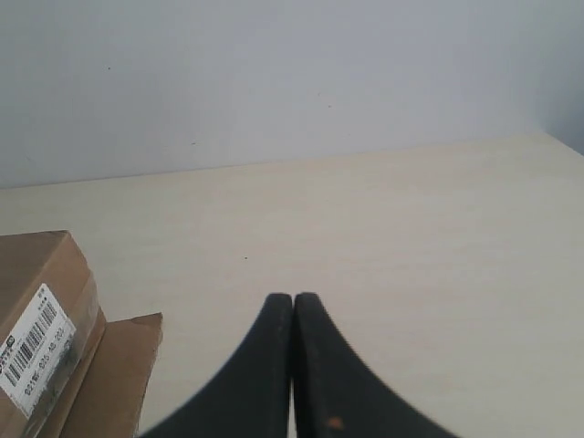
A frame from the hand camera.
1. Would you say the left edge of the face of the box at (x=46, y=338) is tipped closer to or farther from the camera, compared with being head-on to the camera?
closer to the camera
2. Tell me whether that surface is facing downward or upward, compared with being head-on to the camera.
upward
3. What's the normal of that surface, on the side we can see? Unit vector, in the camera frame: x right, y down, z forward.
[0.98, -0.20, -0.06]
